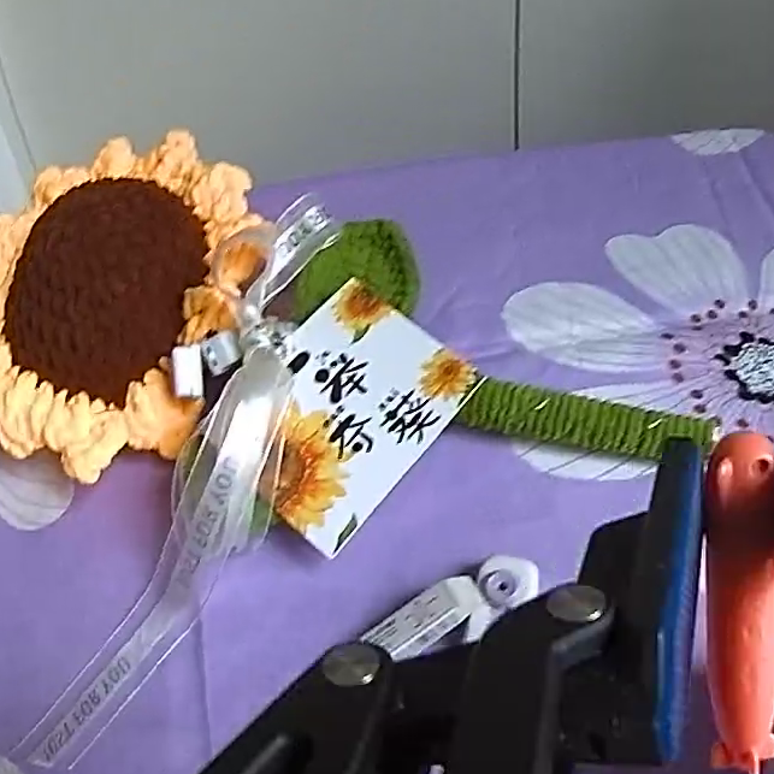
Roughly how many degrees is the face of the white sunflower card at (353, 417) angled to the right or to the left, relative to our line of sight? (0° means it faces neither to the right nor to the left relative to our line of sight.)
12 degrees left
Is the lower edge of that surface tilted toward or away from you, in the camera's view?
toward
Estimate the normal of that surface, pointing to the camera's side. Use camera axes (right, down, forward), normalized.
[-0.15, -0.47, -0.87]
